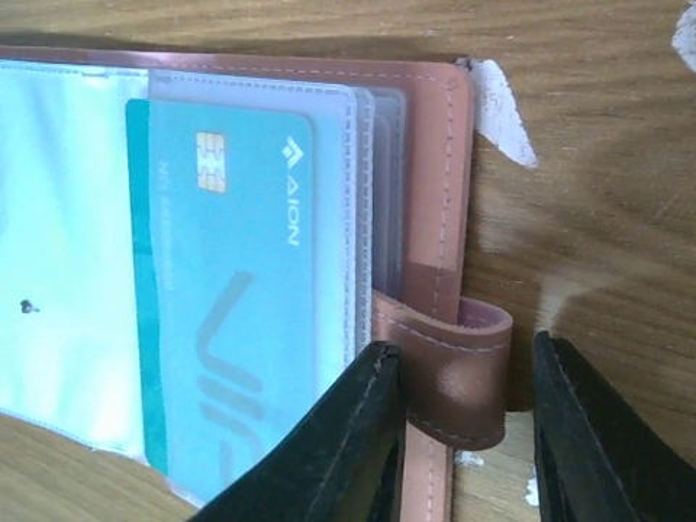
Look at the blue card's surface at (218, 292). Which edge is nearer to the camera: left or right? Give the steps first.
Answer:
Normal (right, down, forward): (-0.66, 0.24, -0.71)
Result: the right edge
